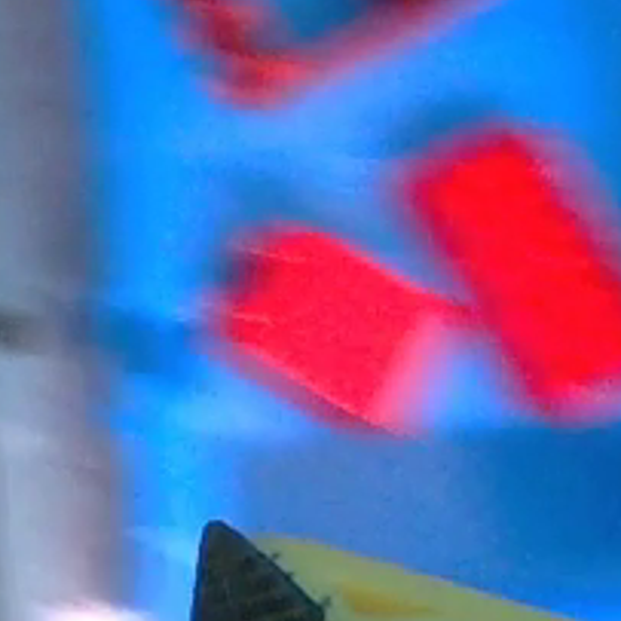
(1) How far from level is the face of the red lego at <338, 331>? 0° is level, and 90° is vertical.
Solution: 0 degrees
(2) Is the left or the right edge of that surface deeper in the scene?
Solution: the right edge
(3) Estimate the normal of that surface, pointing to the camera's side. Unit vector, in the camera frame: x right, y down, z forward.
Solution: (0.26, -0.13, -0.96)
